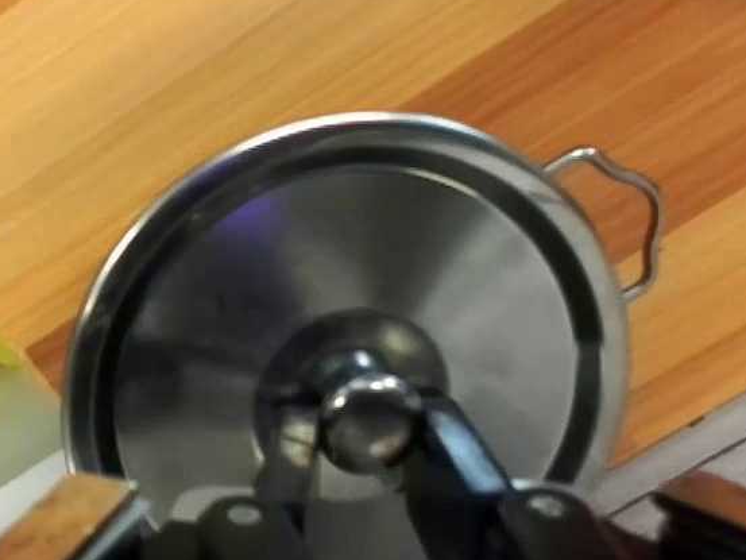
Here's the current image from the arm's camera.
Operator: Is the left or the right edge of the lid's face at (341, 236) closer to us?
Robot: The left edge.
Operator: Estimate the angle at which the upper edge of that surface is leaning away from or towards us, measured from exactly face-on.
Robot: 14 degrees towards us.
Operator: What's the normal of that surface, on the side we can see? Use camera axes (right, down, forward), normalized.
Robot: x=0.25, y=0.27, z=-0.93
